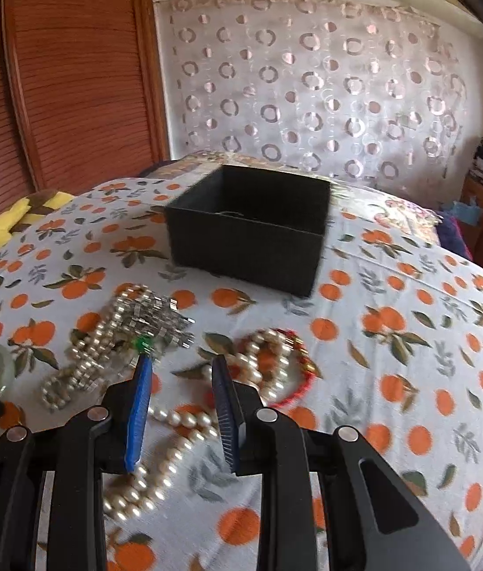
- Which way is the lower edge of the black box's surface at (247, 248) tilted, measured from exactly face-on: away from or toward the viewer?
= Away
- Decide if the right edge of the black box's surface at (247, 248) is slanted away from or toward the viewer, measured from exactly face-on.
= Toward
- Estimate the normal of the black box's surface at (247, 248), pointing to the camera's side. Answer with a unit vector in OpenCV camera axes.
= x=-0.35, y=0.62, z=-0.71
